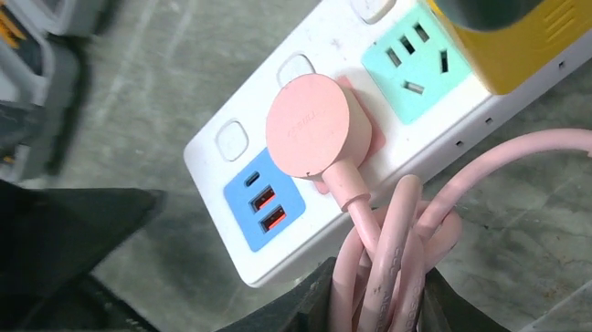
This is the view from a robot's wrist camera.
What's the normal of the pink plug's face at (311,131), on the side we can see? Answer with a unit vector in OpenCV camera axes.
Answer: (-0.57, -0.15, -0.80)
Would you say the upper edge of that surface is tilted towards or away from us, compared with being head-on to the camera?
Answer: away
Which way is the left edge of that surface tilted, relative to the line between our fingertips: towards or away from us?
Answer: away
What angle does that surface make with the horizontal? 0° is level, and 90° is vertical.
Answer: 11°
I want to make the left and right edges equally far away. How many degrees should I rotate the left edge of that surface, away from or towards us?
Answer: turn it 34° towards us
